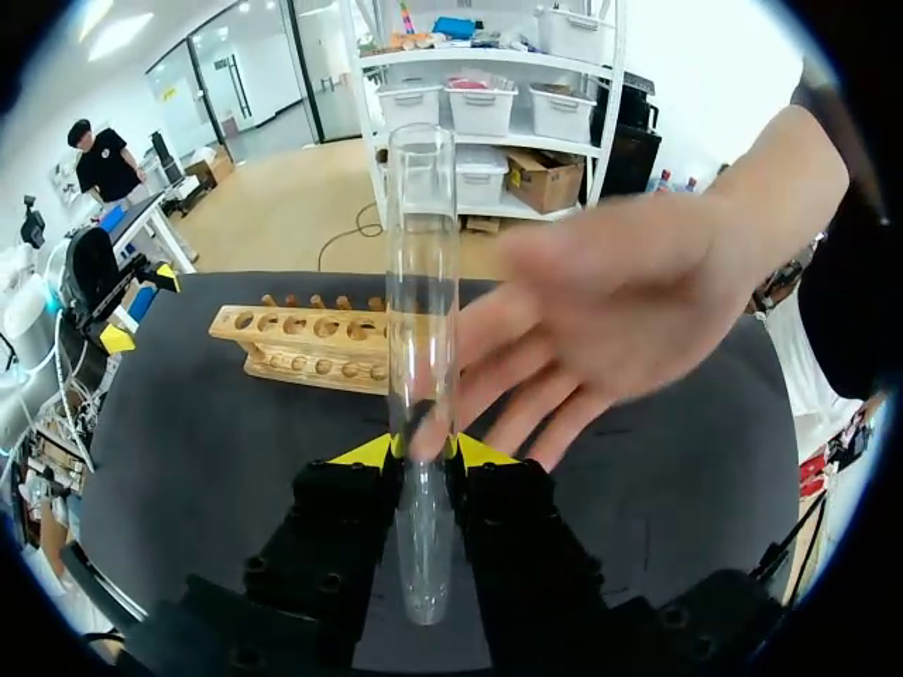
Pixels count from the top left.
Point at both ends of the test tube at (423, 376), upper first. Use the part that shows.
(425, 124) and (426, 624)
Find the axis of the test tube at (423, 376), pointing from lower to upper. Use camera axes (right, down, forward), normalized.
[0.00, -1.00, 0.04]
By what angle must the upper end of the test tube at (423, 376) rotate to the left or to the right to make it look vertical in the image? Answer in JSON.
{"turn": "none", "degrees": 0}
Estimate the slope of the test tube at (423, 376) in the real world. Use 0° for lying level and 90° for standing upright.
30 degrees
